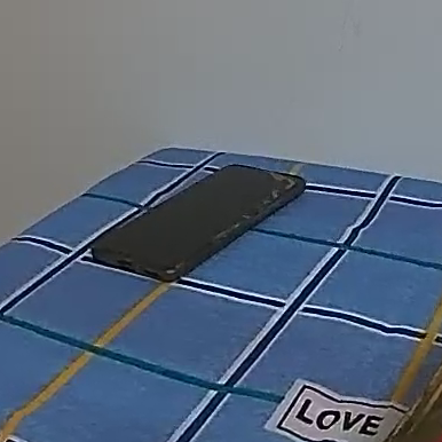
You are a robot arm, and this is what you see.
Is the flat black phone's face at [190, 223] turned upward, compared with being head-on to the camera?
Yes.
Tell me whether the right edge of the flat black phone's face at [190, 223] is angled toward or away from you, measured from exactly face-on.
Toward.
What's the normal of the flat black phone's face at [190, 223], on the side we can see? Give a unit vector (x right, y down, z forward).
[-0.09, -0.90, -0.42]
